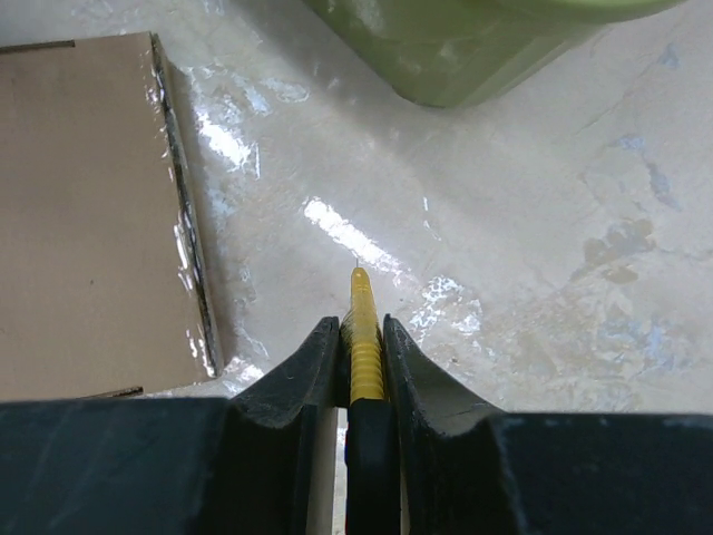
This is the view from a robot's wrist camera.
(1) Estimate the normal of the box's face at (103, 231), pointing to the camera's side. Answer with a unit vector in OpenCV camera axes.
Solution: x=0.11, y=0.01, z=-0.99
